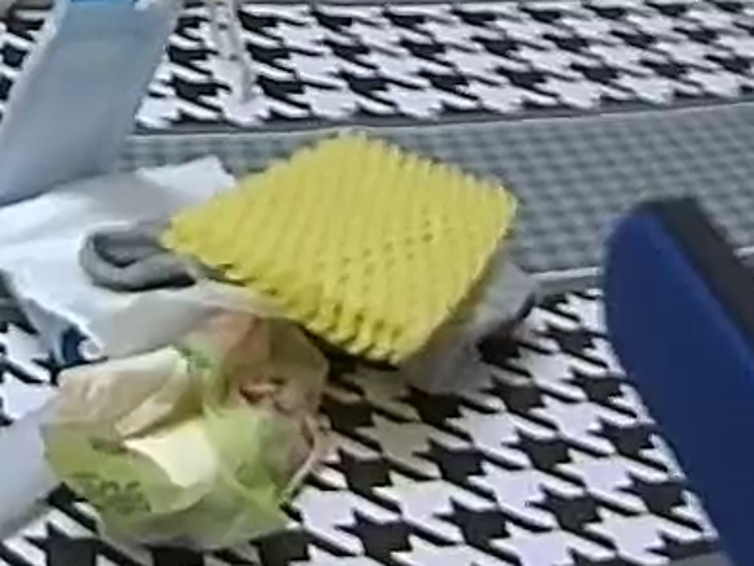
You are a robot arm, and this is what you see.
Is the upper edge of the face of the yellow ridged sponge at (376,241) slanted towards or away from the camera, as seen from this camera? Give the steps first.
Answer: Normal (right, down, forward): (0.31, -0.84, -0.44)
Result: Away.
